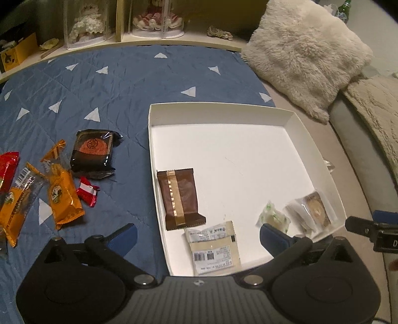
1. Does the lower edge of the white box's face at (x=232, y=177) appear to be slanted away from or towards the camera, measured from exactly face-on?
Towards.
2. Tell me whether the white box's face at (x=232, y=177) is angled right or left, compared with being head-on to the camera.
Right.
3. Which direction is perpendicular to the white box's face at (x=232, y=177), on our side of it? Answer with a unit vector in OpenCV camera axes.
(0.20, -0.54, -0.82)
